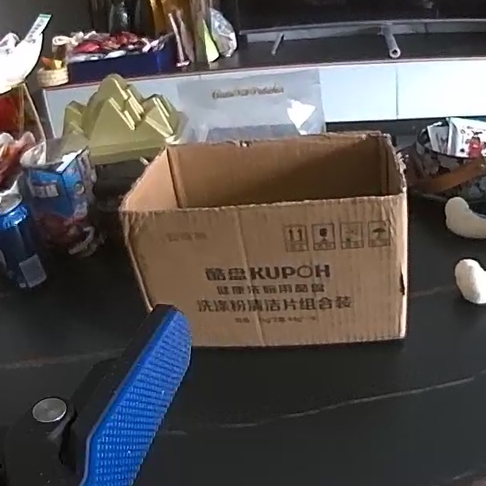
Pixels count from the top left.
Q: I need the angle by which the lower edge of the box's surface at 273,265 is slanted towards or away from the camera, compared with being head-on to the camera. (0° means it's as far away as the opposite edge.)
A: 36 deg away
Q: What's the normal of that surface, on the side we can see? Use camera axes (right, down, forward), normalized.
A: (-0.15, 0.55, -0.82)
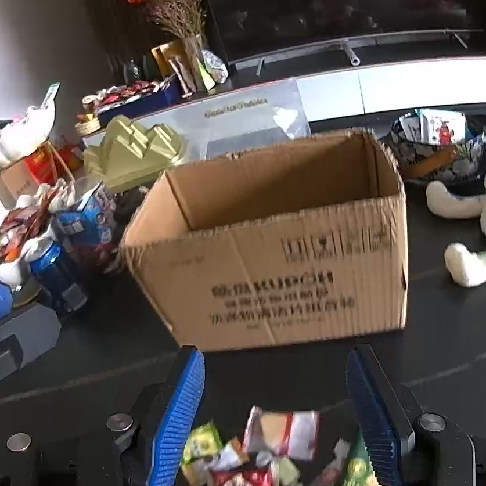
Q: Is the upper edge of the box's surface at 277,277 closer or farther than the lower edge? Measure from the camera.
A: closer
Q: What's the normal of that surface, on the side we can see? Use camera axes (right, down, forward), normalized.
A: (-0.11, 0.63, -0.77)
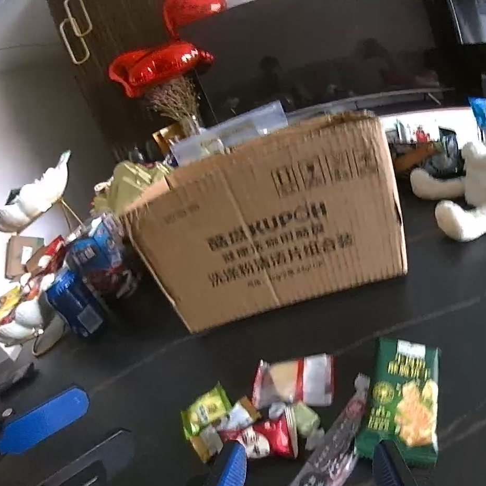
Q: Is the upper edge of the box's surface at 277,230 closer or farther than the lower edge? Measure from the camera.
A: closer
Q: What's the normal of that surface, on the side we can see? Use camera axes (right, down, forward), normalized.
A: (-0.08, 0.45, -0.89)
